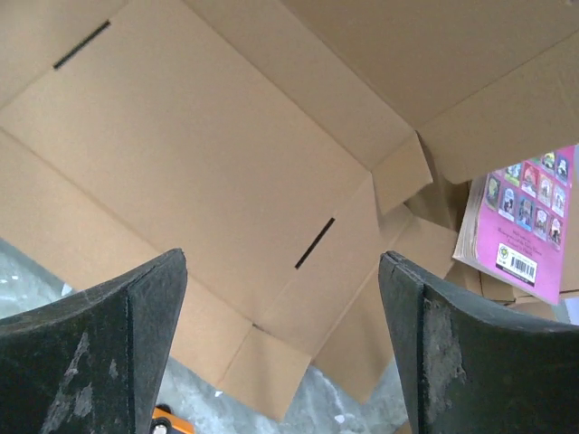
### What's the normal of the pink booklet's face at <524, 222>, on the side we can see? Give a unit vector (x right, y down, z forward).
[0.40, -0.13, -0.91]

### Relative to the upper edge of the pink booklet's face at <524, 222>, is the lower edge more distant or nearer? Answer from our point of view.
nearer

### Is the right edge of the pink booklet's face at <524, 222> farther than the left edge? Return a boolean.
true

